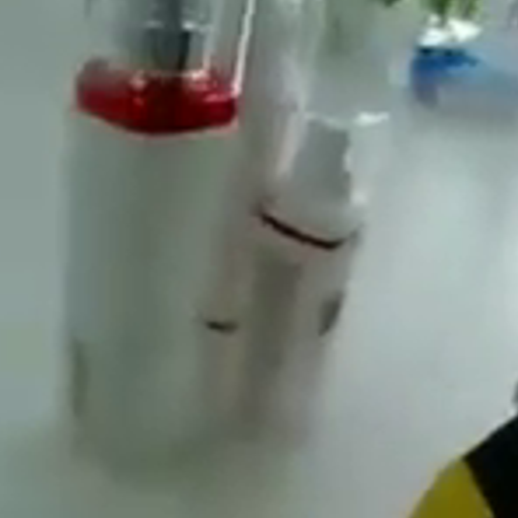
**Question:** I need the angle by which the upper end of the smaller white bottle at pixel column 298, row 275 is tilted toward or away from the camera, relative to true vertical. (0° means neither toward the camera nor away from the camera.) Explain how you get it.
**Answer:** Ends: upper column 330, row 120; lower column 264, row 431
Axis, lower to upper (right, down, forward): (0.16, -0.89, -0.42)
Up: (0.17, -0.87, -0.46)
Result: Away from the camera by 2 degrees.

